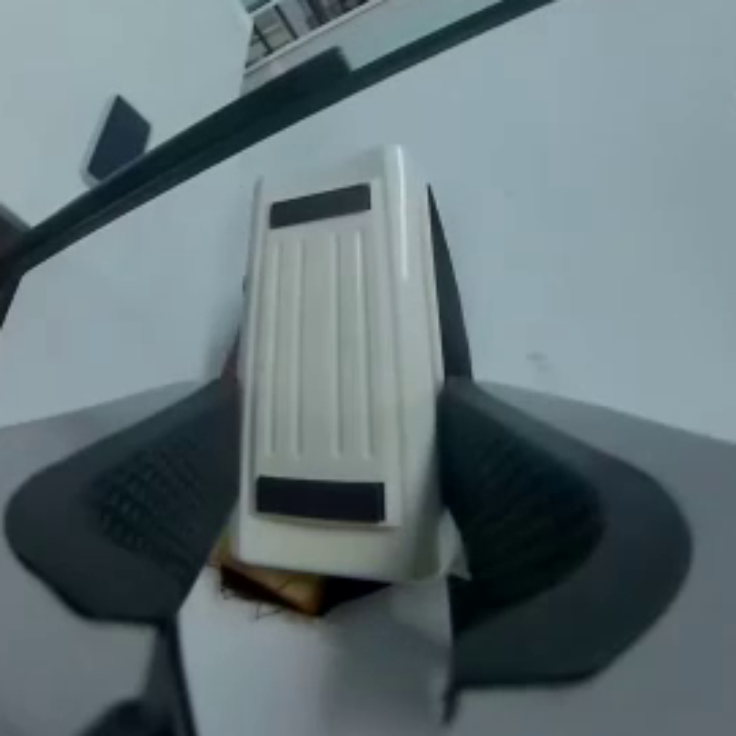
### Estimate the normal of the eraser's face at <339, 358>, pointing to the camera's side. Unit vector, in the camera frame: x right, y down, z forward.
x=-0.23, y=-0.06, z=-0.97

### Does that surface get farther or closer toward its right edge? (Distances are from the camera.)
closer

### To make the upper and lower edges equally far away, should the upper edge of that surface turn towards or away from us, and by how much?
turn it towards us by 5°

